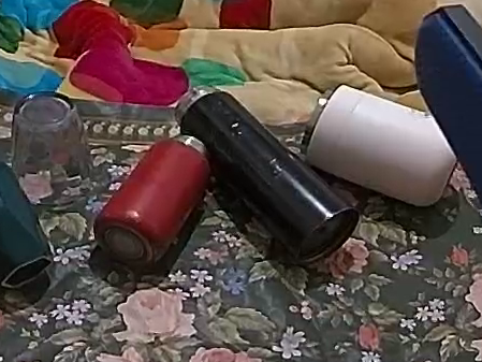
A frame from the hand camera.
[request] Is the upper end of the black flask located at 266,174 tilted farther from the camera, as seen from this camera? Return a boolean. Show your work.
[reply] Ends: upper 198,97; lower 335,249
Axis, lower to upper (right, down, forward): x=-0.53, y=-0.66, z=0.54
Result: true
